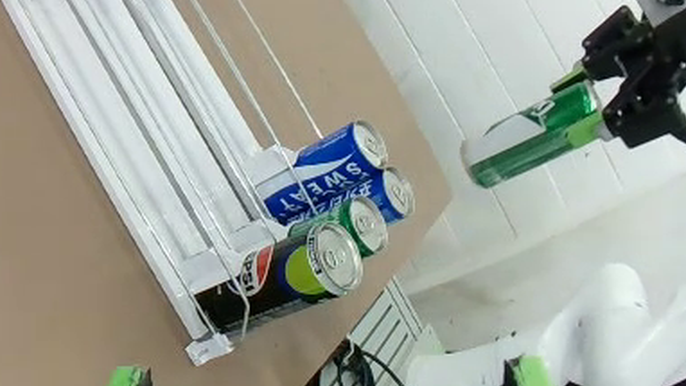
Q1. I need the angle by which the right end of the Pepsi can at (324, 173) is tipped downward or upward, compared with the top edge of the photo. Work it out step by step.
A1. Ends: right (382, 138); left (266, 208)
Result: Upward by 31 deg.

